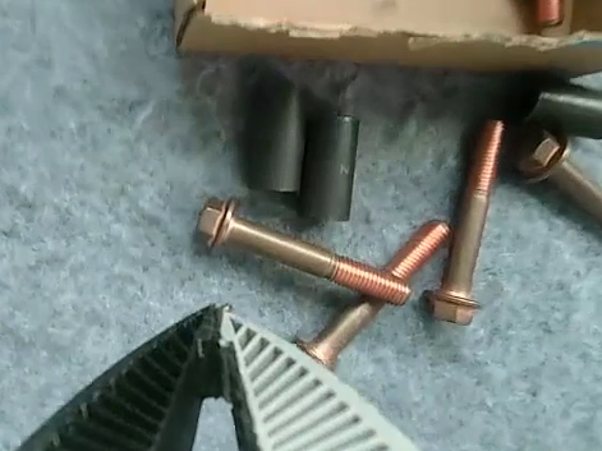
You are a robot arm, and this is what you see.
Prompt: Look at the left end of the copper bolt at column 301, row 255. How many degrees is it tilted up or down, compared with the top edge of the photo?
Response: 21° up

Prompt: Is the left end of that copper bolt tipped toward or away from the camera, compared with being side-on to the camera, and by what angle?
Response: 17° toward the camera

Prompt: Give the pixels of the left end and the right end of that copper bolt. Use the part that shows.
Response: column 199, row 216 and column 409, row 296

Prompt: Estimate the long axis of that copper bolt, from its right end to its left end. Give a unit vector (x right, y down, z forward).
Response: (-0.90, -0.36, -0.26)

